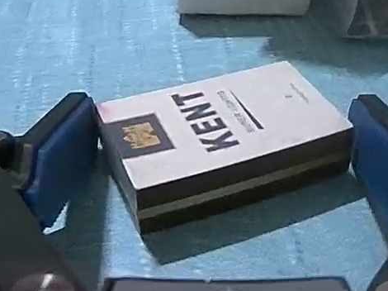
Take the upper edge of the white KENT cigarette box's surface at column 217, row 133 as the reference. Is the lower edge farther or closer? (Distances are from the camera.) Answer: closer
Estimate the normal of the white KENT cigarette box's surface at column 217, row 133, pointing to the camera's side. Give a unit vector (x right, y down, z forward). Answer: (-0.01, -0.74, -0.67)
